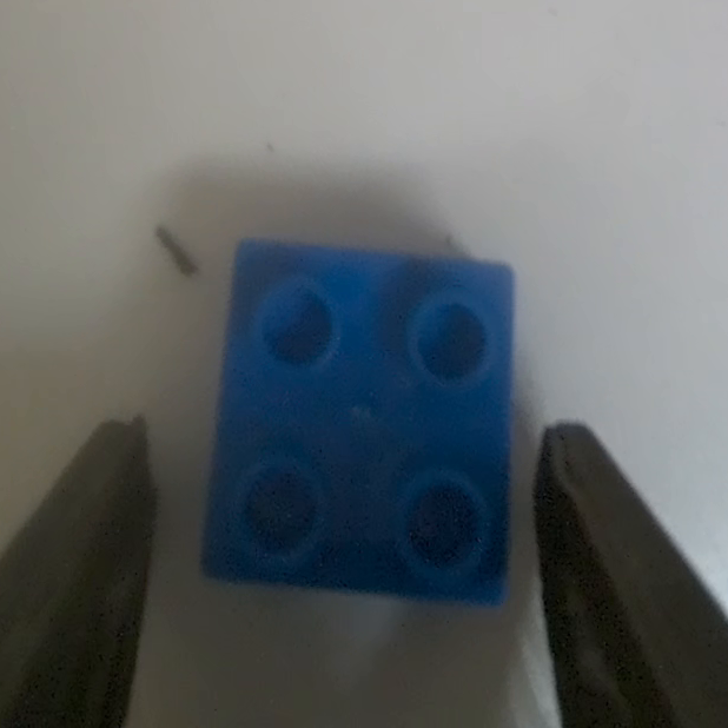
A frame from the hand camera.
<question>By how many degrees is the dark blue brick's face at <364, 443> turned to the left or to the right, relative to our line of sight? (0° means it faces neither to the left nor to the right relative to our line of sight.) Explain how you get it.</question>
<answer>Normal (right, down, forward): [0.05, 0.12, -0.99]
Result: 3° to the right</answer>
